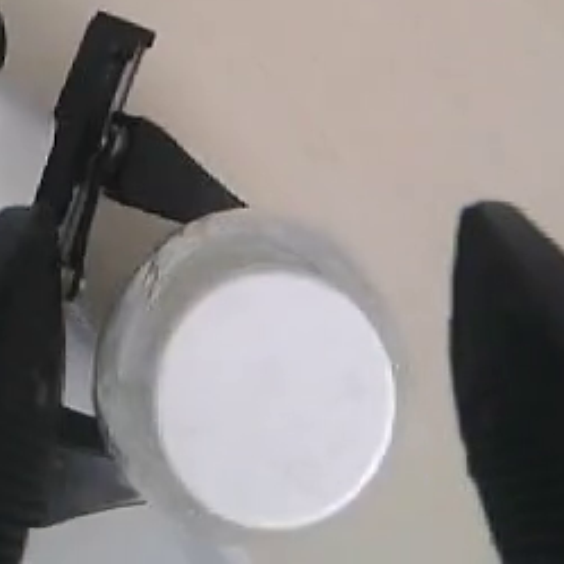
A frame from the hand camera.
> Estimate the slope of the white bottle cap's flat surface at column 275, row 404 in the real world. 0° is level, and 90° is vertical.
4°.
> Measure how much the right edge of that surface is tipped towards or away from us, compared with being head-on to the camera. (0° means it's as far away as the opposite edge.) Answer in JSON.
{"direction": "towards", "degrees": 2}
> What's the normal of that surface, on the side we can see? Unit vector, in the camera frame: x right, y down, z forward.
(-0.02, -0.14, -0.99)
